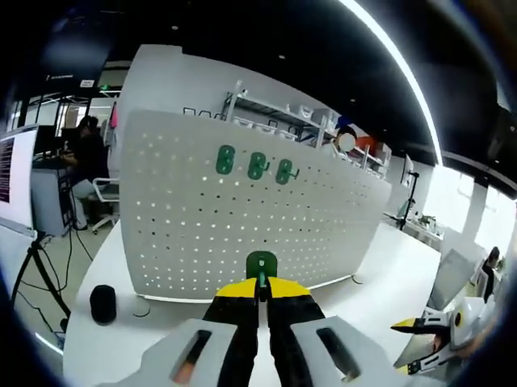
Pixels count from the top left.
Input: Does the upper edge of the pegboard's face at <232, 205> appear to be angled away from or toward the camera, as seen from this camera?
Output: Toward.
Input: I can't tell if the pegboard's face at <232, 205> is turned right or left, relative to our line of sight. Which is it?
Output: Right.
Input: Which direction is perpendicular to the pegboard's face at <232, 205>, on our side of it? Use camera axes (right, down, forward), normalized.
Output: [0.35, 0.29, -0.89]
